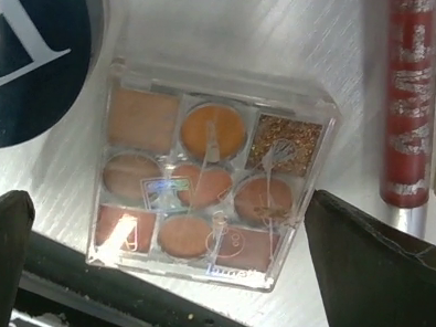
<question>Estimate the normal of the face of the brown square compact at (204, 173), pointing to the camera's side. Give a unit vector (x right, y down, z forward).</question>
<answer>(0.03, 0.53, -0.85)</answer>
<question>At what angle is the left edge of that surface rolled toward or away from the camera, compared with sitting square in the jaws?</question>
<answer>away by 3 degrees</answer>
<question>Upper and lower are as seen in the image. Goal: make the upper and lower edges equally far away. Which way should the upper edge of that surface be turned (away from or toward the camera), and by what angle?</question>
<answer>turn it away from the camera by 33 degrees</answer>
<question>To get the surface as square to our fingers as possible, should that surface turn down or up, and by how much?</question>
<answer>turn it down by 21 degrees</answer>
